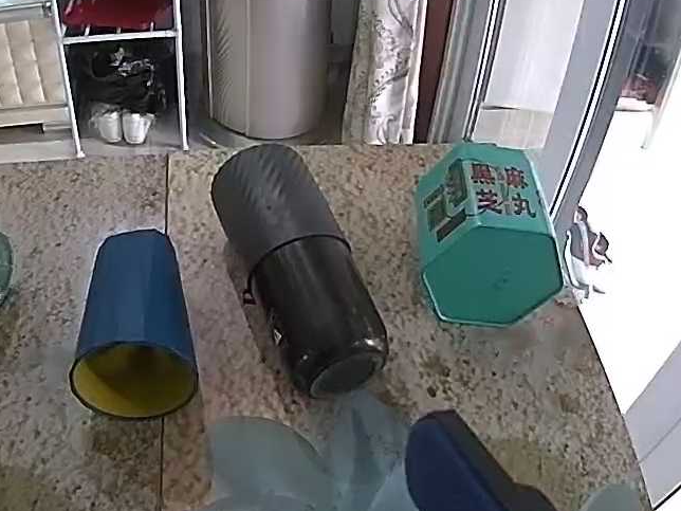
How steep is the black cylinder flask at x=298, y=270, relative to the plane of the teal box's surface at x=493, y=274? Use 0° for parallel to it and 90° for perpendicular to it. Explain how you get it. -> Ends: lower x=350, y=391; upper x=243, y=149
Axis, upper to lower (right, down, forward): (0.39, 0.77, -0.51)
Other normal: (-0.02, 0.70, -0.71)
Result: 64 degrees
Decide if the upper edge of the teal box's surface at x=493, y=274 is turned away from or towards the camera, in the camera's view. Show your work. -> Normal (right, down, forward): (-0.02, 0.70, -0.71)
Result: towards the camera
